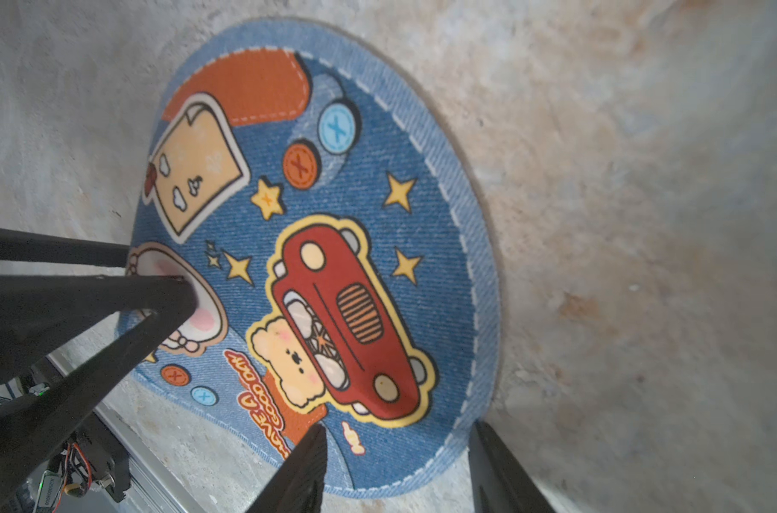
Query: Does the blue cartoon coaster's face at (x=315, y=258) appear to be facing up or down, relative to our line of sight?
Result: Down.
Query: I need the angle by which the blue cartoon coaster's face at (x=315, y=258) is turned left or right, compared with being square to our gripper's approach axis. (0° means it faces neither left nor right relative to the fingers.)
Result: Left by 23°.
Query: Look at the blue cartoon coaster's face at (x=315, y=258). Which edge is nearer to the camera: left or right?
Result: Right.
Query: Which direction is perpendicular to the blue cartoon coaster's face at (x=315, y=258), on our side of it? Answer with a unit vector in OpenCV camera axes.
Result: x=-0.43, y=0.24, z=-0.87
